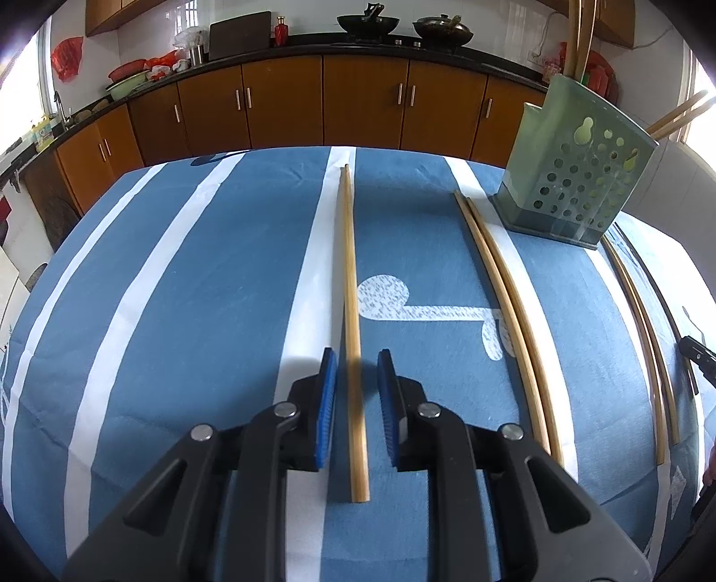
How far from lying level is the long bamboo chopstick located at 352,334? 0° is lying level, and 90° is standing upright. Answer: 0°
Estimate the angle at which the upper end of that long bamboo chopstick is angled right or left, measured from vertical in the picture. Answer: left by 2°
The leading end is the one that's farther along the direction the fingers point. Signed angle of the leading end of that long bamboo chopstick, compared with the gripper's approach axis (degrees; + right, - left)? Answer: -3
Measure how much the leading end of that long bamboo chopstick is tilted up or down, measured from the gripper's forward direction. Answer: up by 36°
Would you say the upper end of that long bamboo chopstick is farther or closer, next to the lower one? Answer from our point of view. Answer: farther
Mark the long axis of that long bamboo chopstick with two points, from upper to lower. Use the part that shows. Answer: 347,164 and 360,502
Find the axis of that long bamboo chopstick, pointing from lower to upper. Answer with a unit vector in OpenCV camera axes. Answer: (-0.04, -0.78, 0.63)
